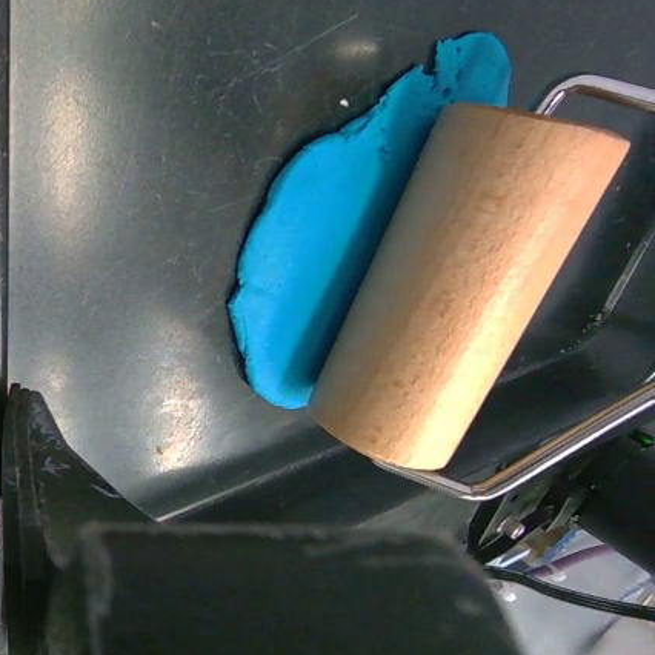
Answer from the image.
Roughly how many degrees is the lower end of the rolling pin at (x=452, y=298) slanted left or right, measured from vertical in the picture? Left by 24 deg
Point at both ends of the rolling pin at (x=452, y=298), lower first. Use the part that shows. (x=379, y=461) and (x=534, y=113)
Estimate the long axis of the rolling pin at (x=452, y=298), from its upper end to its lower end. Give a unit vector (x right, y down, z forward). (-0.33, 0.93, 0.17)
